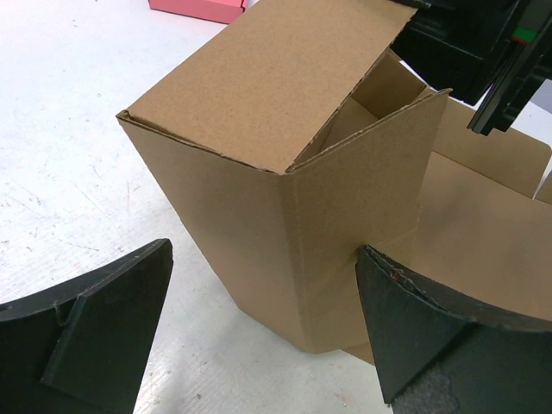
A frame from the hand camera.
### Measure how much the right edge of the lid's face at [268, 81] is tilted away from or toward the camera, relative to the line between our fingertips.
Toward the camera by 1 degree

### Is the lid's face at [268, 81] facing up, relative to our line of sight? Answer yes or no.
Yes

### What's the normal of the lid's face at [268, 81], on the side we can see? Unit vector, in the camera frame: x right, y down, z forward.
x=-0.02, y=-0.56, z=-0.83

